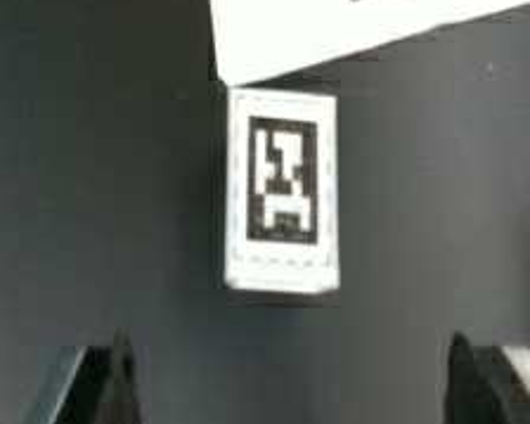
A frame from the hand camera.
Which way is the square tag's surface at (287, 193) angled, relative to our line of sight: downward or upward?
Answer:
up
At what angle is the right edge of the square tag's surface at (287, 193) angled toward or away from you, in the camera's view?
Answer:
away by 6 degrees
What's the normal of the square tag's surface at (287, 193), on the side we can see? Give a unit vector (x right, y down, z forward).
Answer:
(0.05, -0.14, -0.99)
